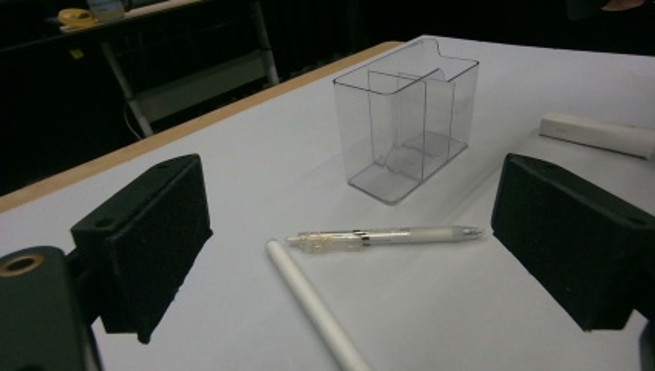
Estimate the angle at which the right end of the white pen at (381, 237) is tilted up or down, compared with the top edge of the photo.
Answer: 4° up.
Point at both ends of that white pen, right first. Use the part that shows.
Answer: (482, 231) and (286, 243)
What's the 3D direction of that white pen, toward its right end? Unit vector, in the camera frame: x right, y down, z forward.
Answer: [0.98, -0.09, -0.16]
